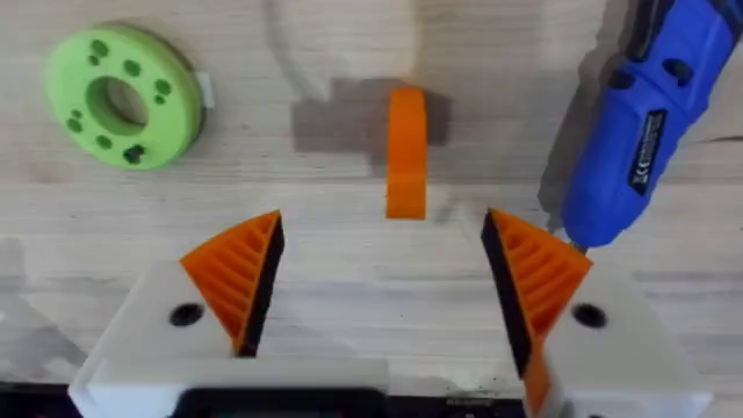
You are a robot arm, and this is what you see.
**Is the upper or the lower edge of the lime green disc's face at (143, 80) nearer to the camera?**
Upper.

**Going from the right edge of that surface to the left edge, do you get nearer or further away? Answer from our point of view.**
Further away.

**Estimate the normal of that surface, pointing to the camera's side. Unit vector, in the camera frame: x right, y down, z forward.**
[-0.08, 0.52, -0.85]

